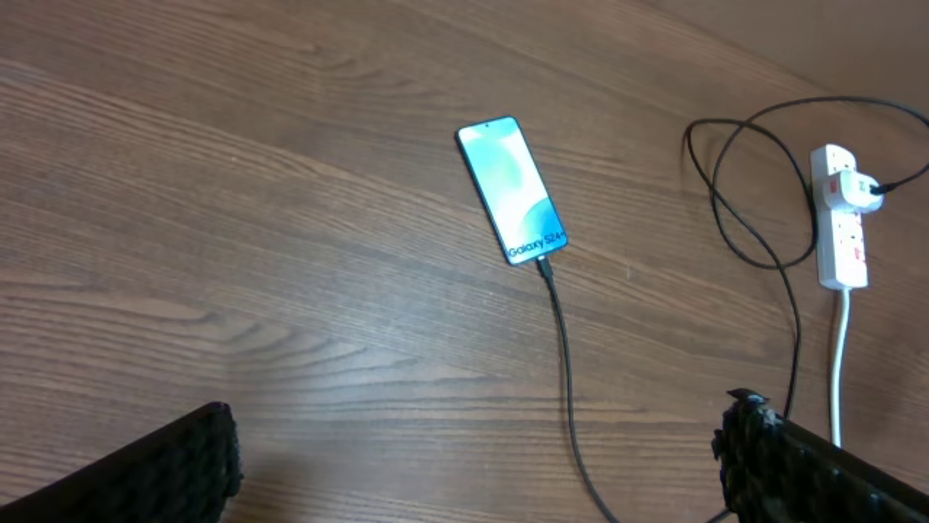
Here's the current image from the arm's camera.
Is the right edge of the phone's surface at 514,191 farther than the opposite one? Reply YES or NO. YES
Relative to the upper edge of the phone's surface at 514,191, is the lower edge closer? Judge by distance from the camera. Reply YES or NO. YES
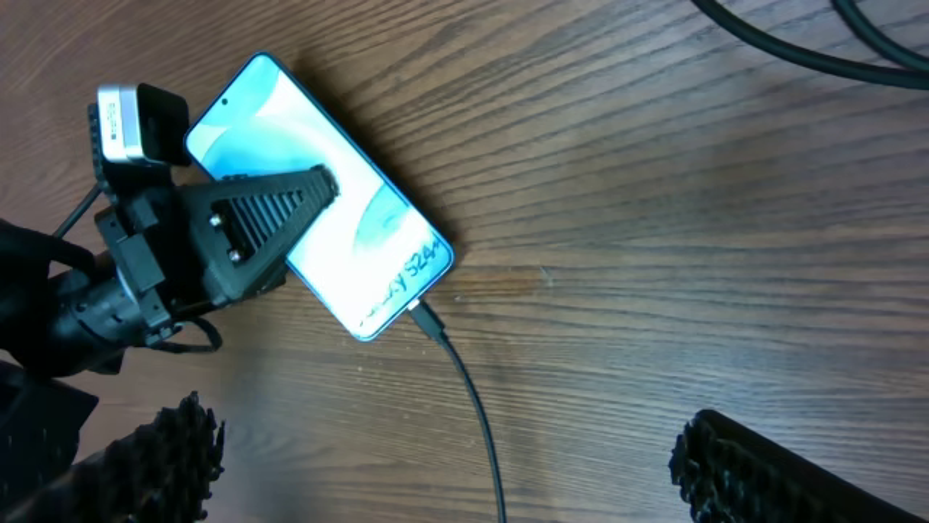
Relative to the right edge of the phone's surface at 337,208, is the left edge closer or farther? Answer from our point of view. Farther
